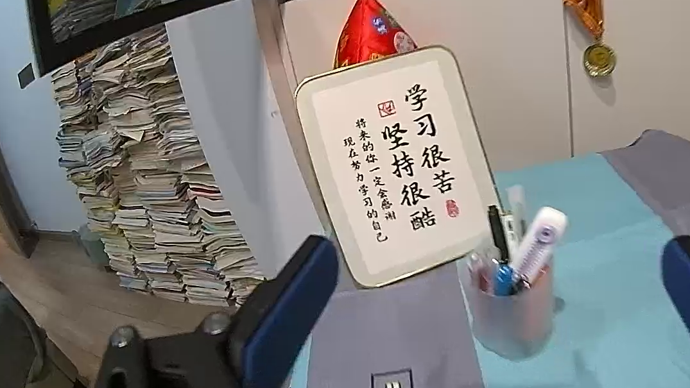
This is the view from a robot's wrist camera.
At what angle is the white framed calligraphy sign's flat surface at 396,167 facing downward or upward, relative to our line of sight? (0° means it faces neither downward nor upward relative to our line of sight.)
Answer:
1 degree down
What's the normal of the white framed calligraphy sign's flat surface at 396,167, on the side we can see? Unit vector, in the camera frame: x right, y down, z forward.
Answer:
(-0.03, 0.08, -1.00)
